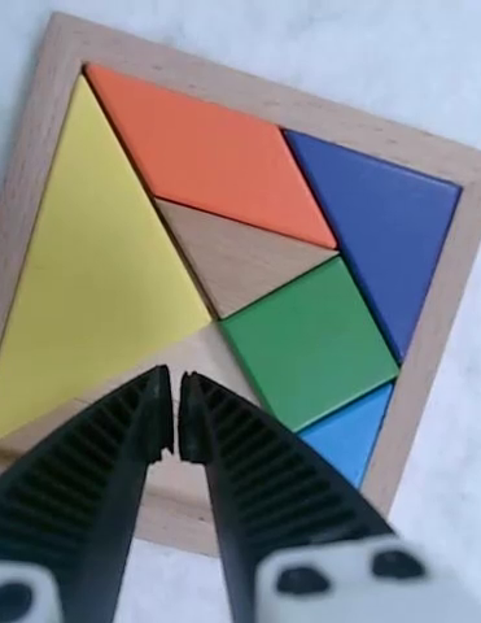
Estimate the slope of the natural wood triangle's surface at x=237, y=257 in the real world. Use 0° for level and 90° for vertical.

2°

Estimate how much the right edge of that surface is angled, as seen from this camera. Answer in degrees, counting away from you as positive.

6

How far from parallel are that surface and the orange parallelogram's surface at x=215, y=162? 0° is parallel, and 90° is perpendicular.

1°

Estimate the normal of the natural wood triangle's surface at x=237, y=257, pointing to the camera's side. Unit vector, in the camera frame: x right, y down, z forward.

[0.11, 0.04, -0.99]

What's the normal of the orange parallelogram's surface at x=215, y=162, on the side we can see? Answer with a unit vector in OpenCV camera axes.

[0.11, 0.05, -0.99]

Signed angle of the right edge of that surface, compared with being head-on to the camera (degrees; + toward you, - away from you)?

-4

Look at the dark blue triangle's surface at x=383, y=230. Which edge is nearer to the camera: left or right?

left

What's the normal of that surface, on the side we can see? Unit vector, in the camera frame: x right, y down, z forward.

[0.14, 0.05, -0.99]

